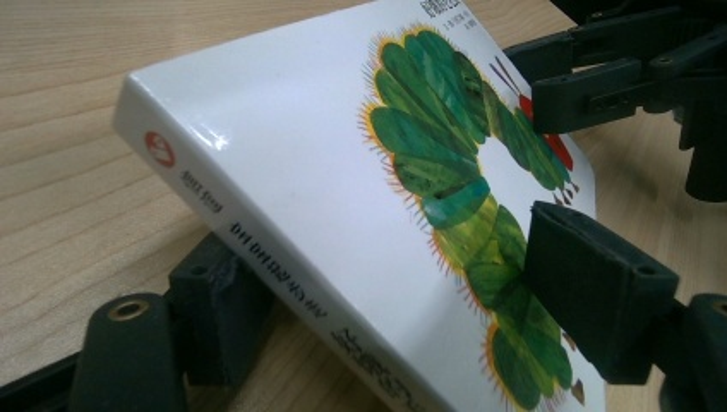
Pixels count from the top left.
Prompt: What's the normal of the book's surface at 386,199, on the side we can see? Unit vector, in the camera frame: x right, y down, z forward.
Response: [0.59, -0.41, -0.69]

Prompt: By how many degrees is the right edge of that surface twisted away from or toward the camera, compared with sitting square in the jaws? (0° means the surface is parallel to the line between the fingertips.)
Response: 36° away

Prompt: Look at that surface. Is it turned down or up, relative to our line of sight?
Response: Up

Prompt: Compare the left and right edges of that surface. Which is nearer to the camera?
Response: Left

